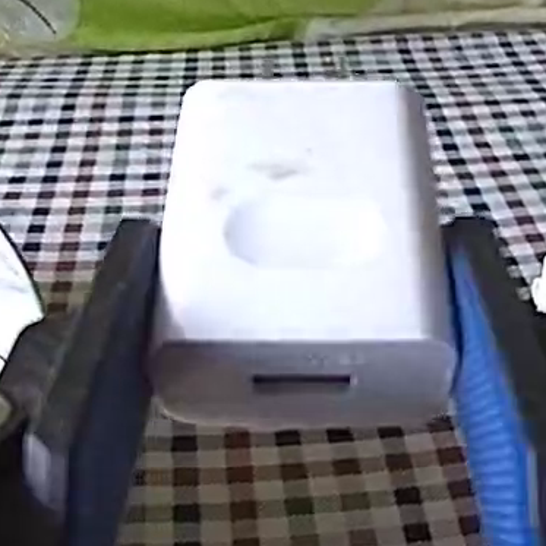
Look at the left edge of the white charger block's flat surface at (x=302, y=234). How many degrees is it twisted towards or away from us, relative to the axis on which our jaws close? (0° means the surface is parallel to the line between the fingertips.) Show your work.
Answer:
Normal (right, down, forward): (-0.07, -0.57, -0.82)
Line between the fingertips: (1.00, 0.01, -0.02)
Result: away by 3 degrees
